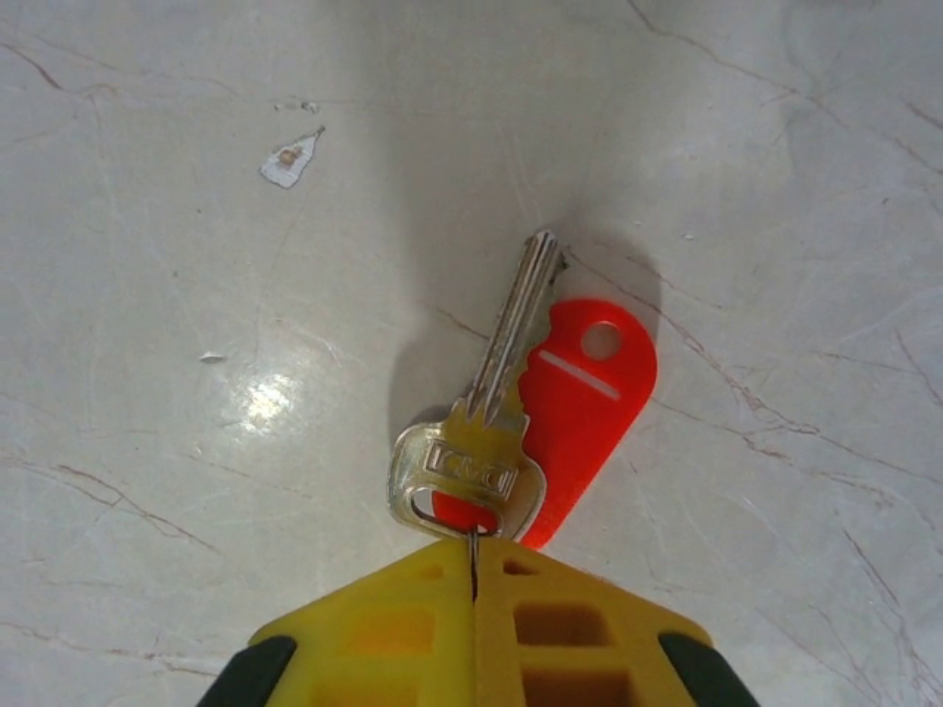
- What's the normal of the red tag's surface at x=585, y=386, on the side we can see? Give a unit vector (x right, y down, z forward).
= x=-0.03, y=0.23, z=-0.97
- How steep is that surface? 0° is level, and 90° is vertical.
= 4 deg
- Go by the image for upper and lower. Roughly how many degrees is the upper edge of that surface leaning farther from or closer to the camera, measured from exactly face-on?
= 17 deg closer
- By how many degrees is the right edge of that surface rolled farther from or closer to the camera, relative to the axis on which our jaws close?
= 2 deg closer
